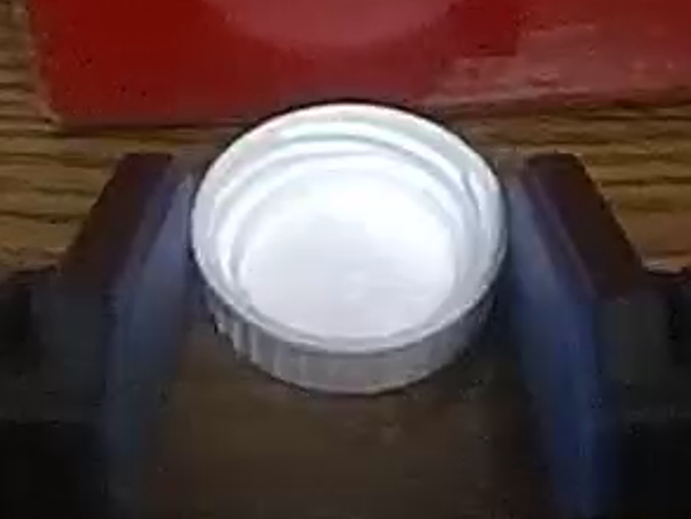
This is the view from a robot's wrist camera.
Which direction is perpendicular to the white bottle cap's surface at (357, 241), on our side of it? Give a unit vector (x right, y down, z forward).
(-0.07, -0.43, -0.90)
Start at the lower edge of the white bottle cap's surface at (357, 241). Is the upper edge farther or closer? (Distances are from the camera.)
farther
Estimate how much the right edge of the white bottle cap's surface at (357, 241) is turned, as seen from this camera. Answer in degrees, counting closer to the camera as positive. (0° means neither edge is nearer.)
4
